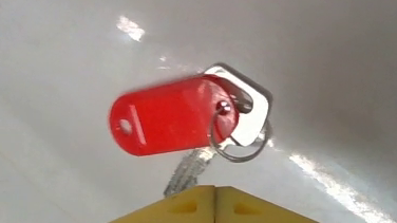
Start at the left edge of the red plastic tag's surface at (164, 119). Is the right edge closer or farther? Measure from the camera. closer
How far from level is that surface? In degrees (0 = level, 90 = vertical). 1°
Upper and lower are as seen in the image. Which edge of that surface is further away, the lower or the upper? lower
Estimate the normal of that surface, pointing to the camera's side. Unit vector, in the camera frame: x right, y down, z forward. (-0.41, 0.29, -0.87)
